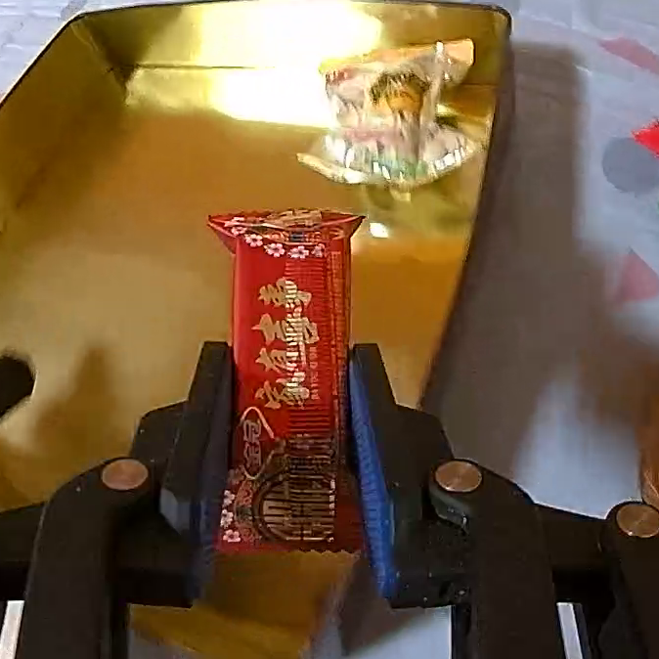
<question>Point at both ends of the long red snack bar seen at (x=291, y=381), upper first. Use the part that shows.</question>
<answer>(x=295, y=208) and (x=286, y=553)</answer>
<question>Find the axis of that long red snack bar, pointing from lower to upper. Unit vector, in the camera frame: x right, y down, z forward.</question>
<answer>[0.00, -0.96, 0.27]</answer>
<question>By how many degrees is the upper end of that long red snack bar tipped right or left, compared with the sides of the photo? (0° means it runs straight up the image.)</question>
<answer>2 degrees right</answer>
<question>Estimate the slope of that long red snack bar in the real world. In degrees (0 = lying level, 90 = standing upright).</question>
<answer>8 degrees</answer>
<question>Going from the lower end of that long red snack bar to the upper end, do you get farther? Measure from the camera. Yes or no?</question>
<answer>yes</answer>
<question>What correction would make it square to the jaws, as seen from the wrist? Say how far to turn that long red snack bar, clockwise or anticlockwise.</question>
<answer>turn it 2 degrees anticlockwise</answer>
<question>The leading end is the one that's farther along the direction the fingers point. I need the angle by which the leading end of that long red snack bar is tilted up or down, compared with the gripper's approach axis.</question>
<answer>47 degrees up</answer>
